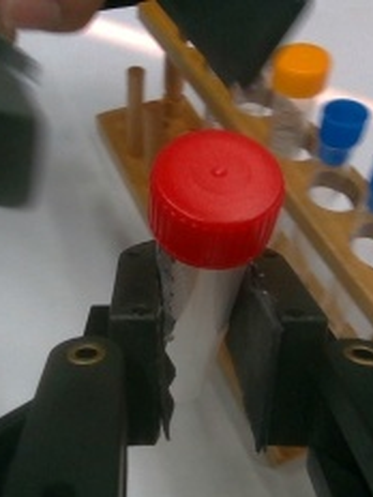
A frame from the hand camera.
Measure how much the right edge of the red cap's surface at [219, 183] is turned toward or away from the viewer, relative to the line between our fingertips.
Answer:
away from the viewer by 1 degree
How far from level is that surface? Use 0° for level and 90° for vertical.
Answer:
2 degrees
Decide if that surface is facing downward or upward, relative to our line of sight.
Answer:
upward
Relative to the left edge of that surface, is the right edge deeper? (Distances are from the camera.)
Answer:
yes
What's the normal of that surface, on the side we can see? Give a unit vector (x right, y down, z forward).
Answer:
x=0.08, y=-0.56, z=-0.83
